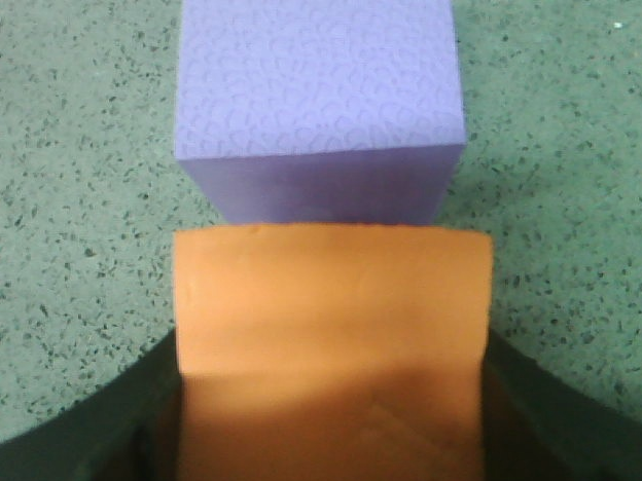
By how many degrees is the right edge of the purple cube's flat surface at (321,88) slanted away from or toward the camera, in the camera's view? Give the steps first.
Normal (right, down, forward): x=-0.11, y=-0.26, z=-0.96
Result: 7 degrees toward the camera
